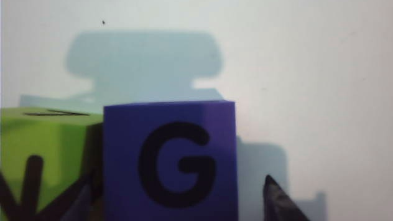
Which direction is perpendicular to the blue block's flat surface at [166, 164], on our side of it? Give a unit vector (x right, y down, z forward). x=0.03, y=0.08, z=-1.00
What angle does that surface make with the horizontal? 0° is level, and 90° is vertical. 3°
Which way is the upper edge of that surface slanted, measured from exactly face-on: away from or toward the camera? toward
